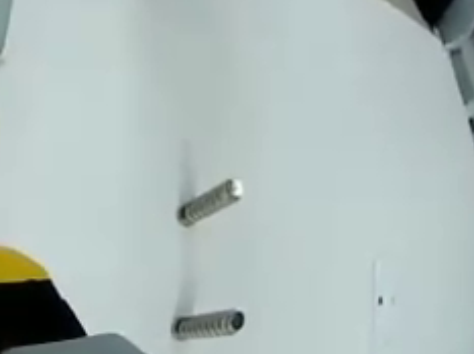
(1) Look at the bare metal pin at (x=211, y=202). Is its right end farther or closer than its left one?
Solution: closer
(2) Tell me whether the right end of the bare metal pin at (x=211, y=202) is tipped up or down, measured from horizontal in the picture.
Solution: up
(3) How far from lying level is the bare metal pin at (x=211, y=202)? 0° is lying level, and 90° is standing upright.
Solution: 88°
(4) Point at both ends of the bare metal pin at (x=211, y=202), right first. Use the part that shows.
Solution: (x=242, y=185) and (x=179, y=218)
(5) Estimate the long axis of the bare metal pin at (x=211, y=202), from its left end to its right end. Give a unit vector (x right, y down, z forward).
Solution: x=0.64, y=-0.32, z=-0.70
